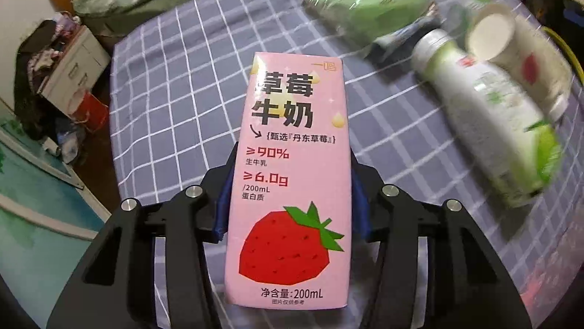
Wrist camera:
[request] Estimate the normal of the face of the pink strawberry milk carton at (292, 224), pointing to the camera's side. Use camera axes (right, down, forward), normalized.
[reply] [0.03, -0.36, -0.93]
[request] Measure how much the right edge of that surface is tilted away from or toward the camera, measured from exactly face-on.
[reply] away by 2 degrees
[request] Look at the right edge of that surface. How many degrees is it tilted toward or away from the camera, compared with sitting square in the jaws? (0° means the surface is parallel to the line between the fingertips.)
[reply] 0 degrees
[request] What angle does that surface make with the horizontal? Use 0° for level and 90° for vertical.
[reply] 10 degrees
